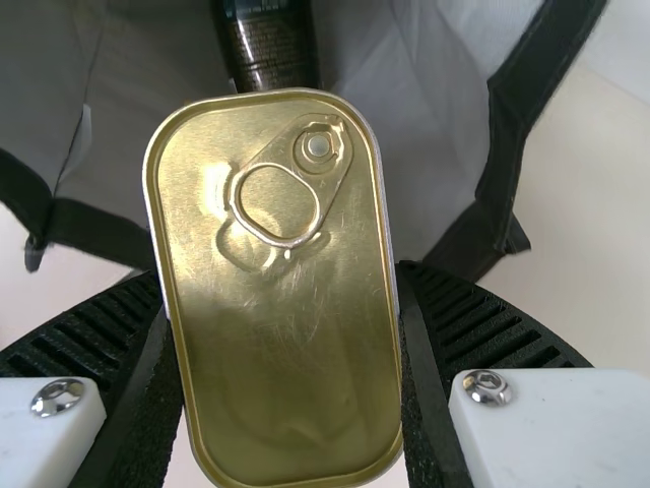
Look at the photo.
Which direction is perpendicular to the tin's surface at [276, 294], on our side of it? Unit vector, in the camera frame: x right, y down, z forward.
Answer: x=0.04, y=0.03, z=-1.00
